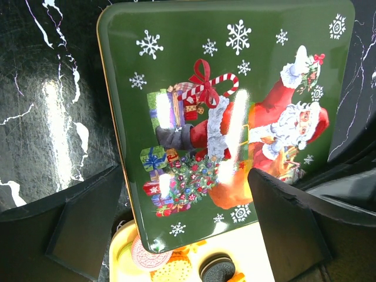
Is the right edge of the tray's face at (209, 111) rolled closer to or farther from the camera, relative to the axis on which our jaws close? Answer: Farther
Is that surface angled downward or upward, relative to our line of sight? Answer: Down
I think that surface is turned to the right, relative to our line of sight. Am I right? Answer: Yes
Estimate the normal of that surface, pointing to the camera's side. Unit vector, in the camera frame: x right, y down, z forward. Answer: x=0.35, y=0.35, z=-0.87
